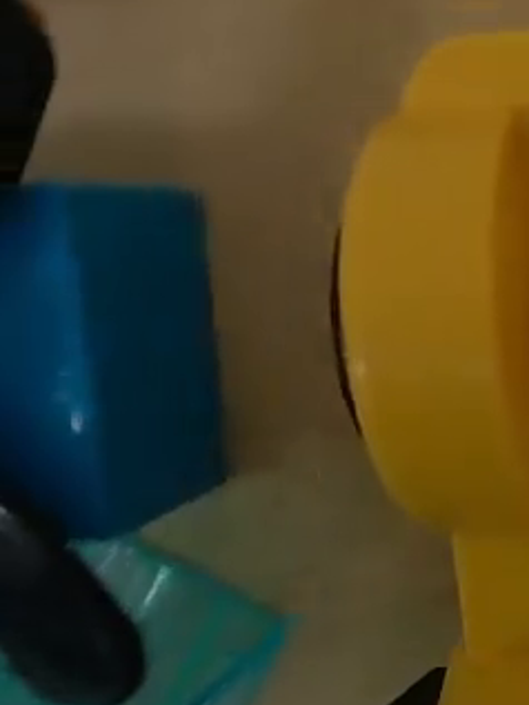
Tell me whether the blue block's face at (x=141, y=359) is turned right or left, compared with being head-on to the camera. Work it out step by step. Normal (right, down, forward): [0.87, -0.03, -0.48]
Result: Right
